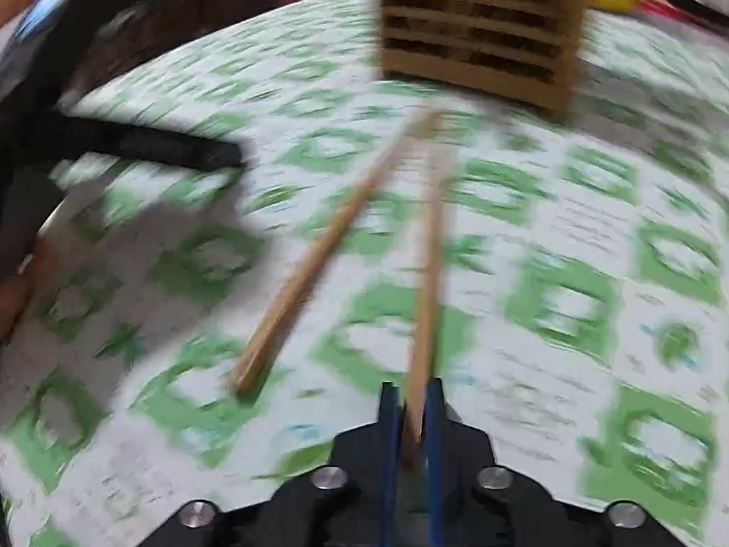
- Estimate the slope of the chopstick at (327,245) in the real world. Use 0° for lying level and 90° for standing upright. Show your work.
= Ends: upper (430,103); lower (233,394)
Axis, lower to upper (right, down, forward): x=0.40, y=-0.70, z=0.59
Up: x=-0.11, y=-0.67, z=-0.74
Result: 0°
